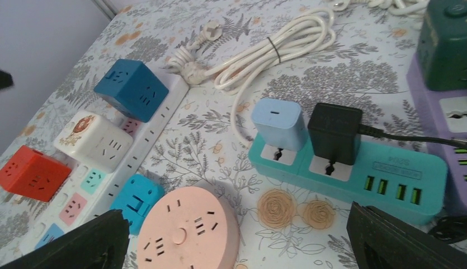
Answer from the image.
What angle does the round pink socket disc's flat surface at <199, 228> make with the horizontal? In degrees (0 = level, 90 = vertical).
0 degrees
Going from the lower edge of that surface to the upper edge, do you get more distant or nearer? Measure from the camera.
more distant
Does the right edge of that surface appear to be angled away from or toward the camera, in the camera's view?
toward the camera
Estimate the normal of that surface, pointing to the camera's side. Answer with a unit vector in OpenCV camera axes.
x=-0.38, y=-0.51, z=-0.77
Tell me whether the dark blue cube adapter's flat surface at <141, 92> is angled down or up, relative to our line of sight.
down
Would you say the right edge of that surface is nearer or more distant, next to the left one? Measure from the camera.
more distant
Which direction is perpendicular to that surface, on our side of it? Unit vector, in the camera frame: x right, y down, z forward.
x=0.79, y=0.24, z=-0.56
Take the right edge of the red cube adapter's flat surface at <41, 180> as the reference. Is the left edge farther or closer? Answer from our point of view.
closer
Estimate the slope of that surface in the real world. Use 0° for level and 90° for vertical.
89 degrees
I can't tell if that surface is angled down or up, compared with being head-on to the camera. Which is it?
down
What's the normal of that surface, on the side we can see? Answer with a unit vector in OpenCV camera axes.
x=0.81, y=0.20, z=-0.55
